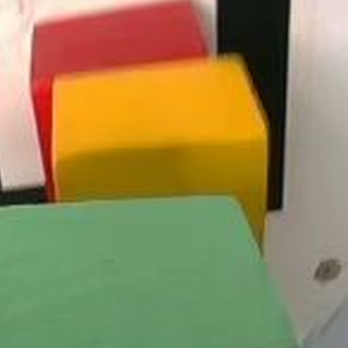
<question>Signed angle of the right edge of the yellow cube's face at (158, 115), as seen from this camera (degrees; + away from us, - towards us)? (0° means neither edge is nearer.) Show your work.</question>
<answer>Normal (right, down, forward): [0.00, -0.88, -0.48]
Result: -2</answer>
